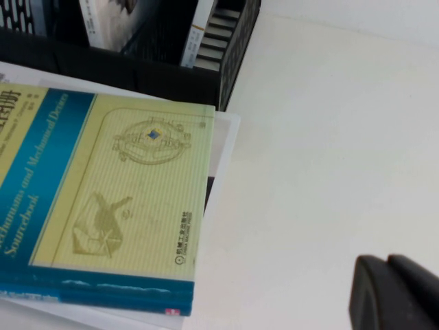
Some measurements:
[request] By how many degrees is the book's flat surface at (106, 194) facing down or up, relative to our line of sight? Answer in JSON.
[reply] {"direction": "up", "degrees": 34}
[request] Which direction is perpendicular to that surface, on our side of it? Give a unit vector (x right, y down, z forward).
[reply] [0.08, -0.62, -0.78]
